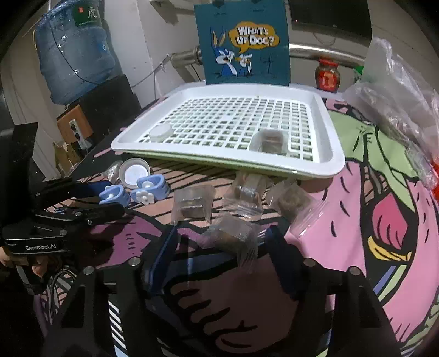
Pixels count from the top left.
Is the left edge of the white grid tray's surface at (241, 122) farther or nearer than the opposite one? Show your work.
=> Normal (right, down, forward): [-0.15, -0.69, -0.71]
Result: farther
